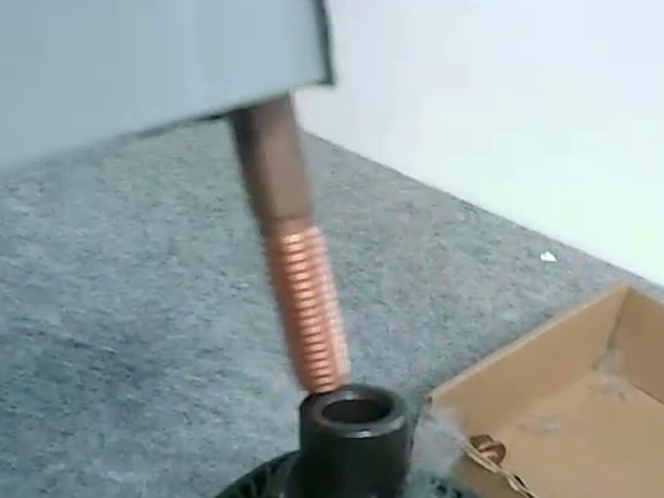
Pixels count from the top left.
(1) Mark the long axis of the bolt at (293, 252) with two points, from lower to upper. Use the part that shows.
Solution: (320, 391) and (263, 101)
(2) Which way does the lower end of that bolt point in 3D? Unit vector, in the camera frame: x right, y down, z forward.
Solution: (0.17, 0.98, 0.13)
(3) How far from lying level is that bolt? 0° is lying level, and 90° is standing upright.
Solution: 62 degrees
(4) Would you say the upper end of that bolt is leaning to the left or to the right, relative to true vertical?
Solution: to the left
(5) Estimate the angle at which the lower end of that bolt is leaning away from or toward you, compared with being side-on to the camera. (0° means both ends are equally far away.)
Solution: 7 degrees away from me
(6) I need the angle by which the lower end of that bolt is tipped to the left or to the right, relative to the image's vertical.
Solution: 11 degrees to the right
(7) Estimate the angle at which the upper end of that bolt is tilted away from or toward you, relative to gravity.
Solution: 23 degrees away from me
